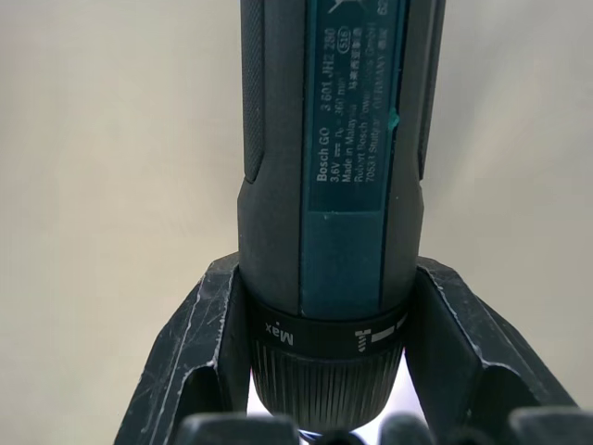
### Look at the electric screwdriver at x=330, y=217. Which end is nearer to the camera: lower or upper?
upper

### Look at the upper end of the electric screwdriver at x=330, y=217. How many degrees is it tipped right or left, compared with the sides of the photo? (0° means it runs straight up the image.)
3 degrees right

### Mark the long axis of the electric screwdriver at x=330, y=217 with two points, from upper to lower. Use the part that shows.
x=341, y=0 and x=318, y=432

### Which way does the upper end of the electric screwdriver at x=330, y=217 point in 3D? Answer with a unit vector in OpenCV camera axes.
x=0.02, y=-0.96, z=-0.29

